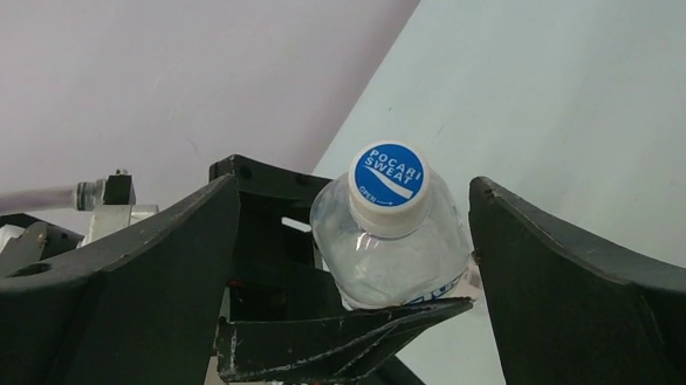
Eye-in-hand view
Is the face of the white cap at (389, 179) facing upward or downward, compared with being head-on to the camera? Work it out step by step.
Normal (right, down, forward): (-0.08, -0.35, -0.93)
Result: Up.
